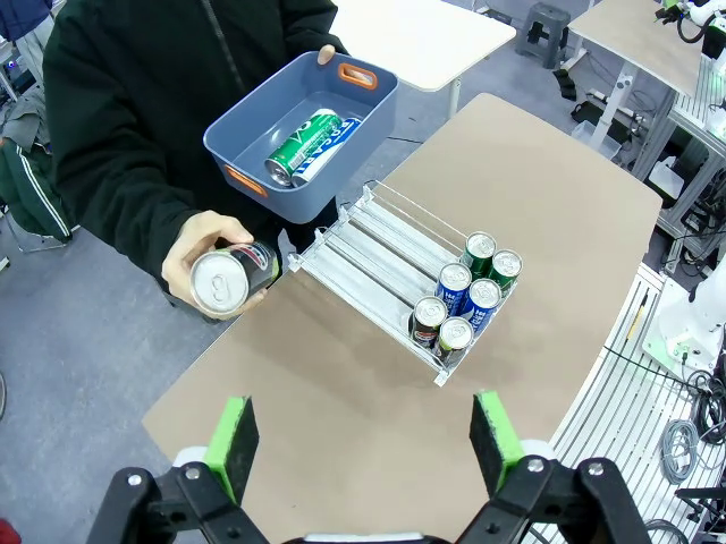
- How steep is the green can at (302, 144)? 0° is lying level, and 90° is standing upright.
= 1 degree.
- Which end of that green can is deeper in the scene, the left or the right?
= The right end.
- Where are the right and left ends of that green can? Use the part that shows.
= (335, 113) and (270, 176)
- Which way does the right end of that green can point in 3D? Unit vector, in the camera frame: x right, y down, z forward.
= [0.57, -0.74, 0.35]
